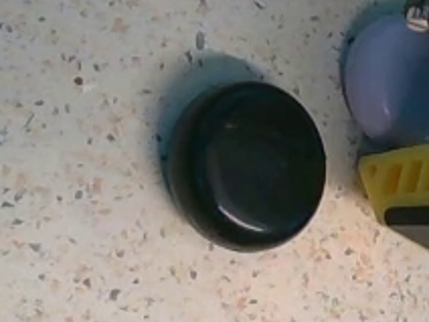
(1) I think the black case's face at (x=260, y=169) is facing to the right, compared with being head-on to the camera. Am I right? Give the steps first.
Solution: Normal (right, down, forward): x=0.53, y=-0.12, z=-0.84
Result: yes
